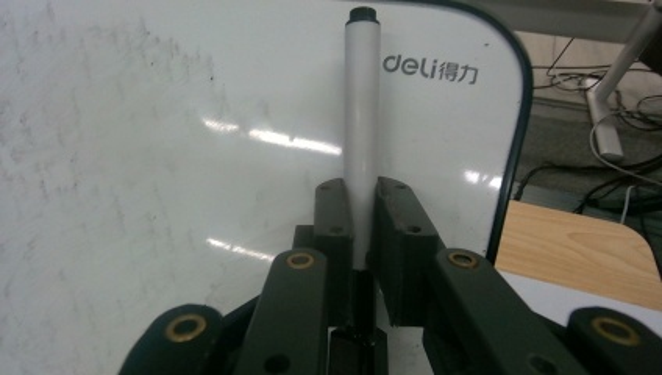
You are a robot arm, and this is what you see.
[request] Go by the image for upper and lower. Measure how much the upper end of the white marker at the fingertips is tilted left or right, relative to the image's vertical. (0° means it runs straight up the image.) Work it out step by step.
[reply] Ends: upper (x=362, y=8); lower (x=362, y=269)
Result: 0°
